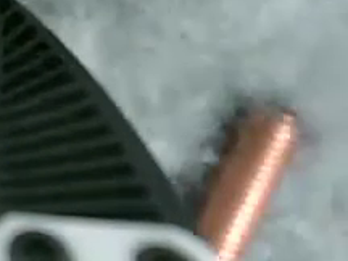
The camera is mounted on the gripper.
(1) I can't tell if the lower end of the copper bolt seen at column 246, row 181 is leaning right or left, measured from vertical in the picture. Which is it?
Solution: Left
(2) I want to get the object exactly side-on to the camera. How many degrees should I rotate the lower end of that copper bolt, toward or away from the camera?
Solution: Turn it toward the camera by 19°
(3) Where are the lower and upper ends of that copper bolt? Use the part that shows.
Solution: column 211, row 255 and column 280, row 107
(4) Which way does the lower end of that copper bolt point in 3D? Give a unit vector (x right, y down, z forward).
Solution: x=-0.41, y=0.86, z=0.31
